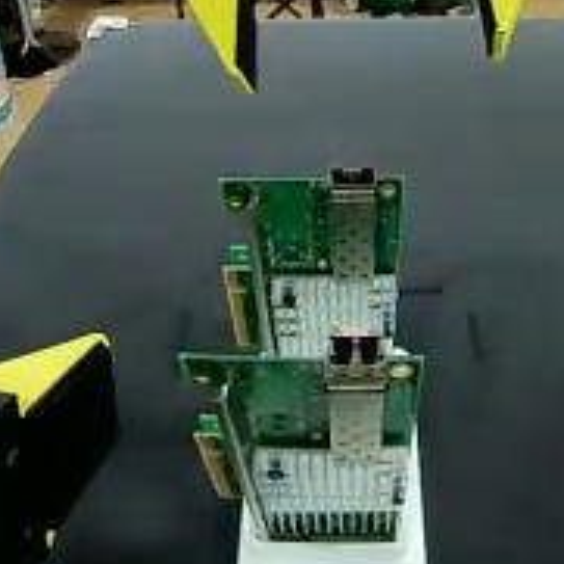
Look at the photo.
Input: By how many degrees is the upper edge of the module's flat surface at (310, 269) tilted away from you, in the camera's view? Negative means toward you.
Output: -43
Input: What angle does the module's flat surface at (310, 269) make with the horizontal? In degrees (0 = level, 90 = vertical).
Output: 85°
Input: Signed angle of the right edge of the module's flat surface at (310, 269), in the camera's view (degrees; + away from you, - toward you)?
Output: -7
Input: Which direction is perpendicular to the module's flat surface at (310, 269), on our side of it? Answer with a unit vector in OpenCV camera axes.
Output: [-0.12, 0.69, -0.72]
